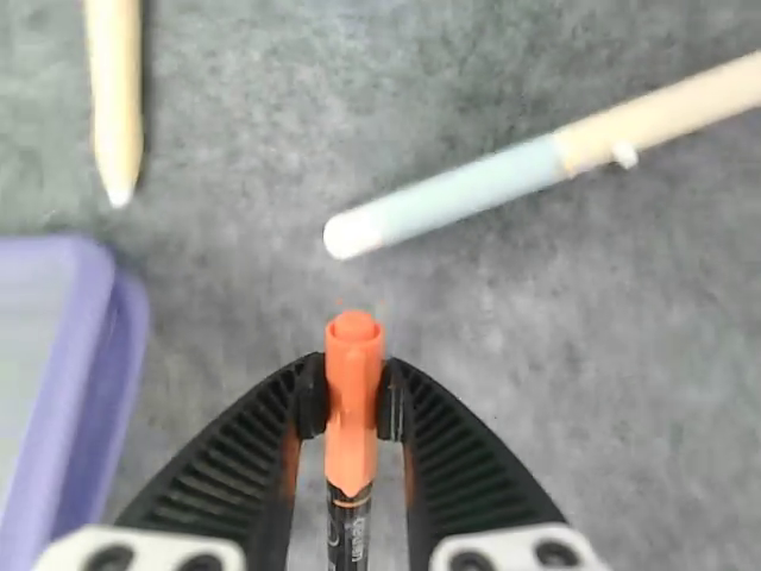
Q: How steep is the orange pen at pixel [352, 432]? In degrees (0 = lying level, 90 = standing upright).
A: 1 degree
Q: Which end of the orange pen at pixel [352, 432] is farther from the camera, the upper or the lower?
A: The lower end
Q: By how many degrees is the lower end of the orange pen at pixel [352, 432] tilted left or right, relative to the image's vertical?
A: Left by 1 degree
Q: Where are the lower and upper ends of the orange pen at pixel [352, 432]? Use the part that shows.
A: [348, 570] and [355, 311]
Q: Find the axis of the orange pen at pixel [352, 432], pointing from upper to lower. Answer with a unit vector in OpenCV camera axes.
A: x=-0.04, y=0.94, z=0.35
